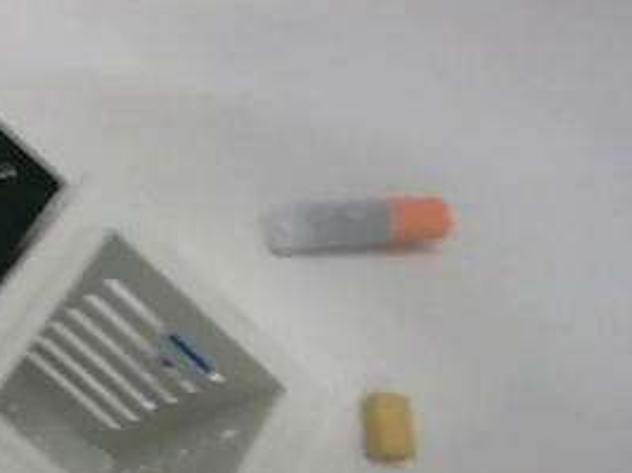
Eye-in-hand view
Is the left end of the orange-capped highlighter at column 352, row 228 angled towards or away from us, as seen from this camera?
towards
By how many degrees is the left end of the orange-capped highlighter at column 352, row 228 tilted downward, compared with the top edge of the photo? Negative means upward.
4
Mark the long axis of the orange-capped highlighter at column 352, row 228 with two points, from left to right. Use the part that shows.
column 261, row 235 and column 450, row 220
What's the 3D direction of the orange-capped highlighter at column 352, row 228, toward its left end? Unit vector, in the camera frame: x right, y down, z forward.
x=-0.81, y=0.03, z=-0.59
